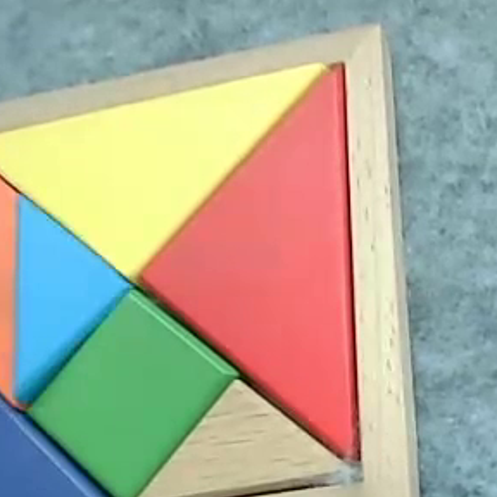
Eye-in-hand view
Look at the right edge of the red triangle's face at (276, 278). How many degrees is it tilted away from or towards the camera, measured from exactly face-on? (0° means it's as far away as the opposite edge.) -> 26° towards.
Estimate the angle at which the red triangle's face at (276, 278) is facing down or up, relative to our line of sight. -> 27° up.
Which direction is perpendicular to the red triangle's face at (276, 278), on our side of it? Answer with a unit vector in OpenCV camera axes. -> (-0.42, -0.45, -0.79)
